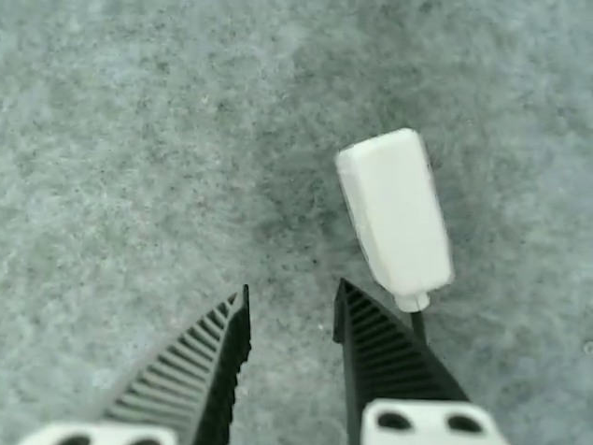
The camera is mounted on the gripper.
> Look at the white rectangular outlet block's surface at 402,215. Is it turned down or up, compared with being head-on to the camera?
down
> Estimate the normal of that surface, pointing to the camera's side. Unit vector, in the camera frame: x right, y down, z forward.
x=0.07, y=0.17, z=-0.98
